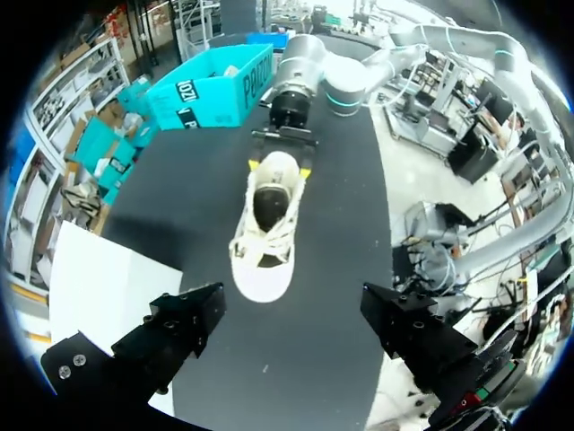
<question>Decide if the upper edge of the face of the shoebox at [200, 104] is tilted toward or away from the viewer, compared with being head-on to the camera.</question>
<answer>toward the viewer</answer>
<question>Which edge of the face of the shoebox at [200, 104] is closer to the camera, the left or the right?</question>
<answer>the right edge</answer>
